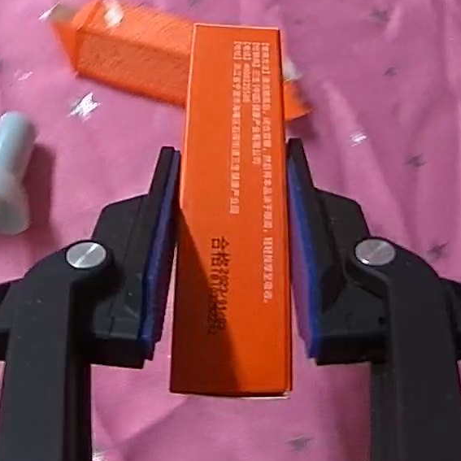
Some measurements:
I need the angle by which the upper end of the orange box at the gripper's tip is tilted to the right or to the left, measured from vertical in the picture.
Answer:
0 degrees
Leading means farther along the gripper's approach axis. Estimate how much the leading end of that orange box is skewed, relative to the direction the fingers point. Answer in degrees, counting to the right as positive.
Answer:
1
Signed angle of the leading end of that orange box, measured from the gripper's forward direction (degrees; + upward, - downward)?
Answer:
34
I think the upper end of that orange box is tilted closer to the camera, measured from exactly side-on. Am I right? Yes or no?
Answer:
No
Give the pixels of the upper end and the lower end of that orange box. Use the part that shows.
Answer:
(235, 25) and (232, 396)
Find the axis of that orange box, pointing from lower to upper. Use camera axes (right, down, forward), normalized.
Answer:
[0.01, -0.95, 0.32]
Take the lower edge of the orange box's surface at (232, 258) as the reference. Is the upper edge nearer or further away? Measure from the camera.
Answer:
Further away
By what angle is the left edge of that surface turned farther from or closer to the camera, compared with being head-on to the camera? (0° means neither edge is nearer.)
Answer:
3 degrees closer
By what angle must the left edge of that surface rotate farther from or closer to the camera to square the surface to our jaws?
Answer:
Turn it 2 degrees farther from the camera
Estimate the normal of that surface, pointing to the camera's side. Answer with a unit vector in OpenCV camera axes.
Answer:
[0.04, -0.33, -0.94]
